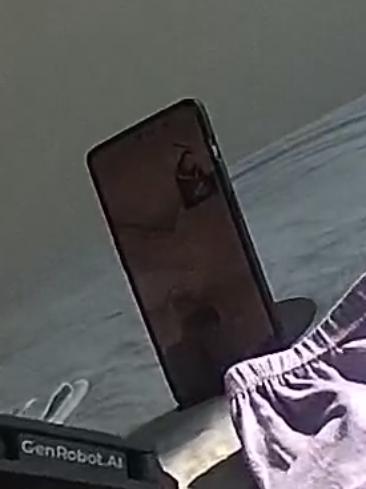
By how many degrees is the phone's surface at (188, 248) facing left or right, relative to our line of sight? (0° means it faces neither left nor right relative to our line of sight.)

Left by 27°

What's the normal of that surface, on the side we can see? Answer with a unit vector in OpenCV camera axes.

x=-0.45, y=0.07, z=-0.89

